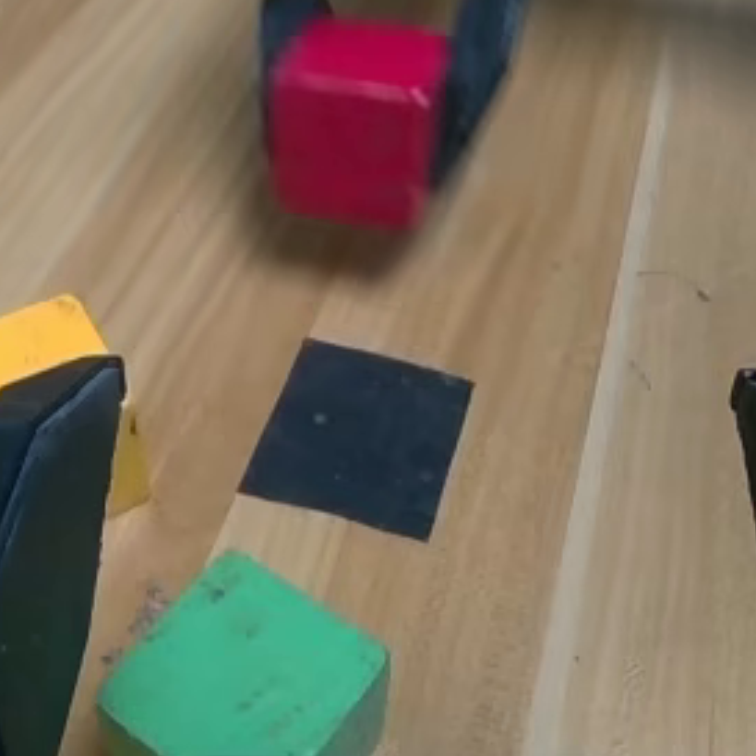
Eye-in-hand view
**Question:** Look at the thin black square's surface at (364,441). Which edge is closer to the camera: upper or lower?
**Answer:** lower

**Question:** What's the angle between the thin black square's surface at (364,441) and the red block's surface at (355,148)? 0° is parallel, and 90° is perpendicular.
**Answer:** 83 degrees

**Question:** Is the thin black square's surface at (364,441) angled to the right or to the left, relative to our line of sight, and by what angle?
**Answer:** right by 2 degrees

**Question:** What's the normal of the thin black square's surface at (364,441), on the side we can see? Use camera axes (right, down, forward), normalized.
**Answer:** x=0.04, y=-0.66, z=-0.75

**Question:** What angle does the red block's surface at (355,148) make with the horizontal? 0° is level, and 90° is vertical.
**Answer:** 84 degrees

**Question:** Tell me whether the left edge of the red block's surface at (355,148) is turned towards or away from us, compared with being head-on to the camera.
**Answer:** away

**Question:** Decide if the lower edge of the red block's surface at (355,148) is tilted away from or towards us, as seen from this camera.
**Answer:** away

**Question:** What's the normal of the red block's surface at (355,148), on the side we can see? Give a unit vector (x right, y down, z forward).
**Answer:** x=-0.30, y=0.63, z=-0.72

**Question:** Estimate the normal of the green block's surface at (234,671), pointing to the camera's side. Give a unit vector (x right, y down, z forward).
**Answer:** x=0.02, y=-0.65, z=-0.76

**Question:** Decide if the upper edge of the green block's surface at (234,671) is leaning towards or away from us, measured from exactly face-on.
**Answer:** away

